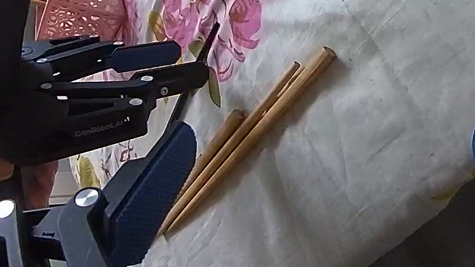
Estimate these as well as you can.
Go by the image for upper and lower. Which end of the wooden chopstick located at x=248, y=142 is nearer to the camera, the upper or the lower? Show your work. Ends: upper x=331, y=49; lower x=166, y=232
Axis, lower to upper (right, down, forward): [0.49, -0.57, -0.66]
Result: the upper end
